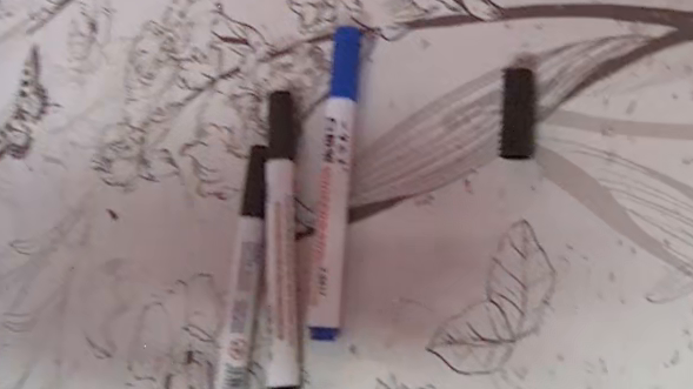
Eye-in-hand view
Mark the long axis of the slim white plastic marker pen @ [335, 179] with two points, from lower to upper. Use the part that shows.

[322, 340] and [347, 26]

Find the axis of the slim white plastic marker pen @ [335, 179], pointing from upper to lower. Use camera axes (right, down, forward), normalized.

[-0.07, 0.99, -0.13]

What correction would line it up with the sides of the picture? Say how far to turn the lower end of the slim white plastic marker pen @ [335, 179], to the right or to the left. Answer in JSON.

{"turn": "right", "degrees": 4}

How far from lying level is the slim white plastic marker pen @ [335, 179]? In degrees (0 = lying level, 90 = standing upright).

1°

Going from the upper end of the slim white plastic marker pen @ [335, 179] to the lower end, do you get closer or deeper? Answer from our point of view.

Closer

